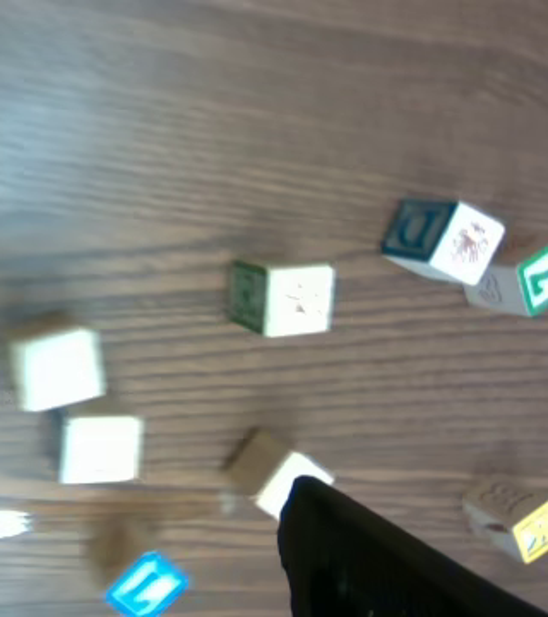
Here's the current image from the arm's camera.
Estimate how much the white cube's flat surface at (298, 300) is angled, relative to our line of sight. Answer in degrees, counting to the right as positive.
38
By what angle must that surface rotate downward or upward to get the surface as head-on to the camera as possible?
turn it up by 17 degrees
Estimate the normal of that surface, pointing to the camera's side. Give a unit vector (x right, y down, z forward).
(0.56, 0.25, -0.79)
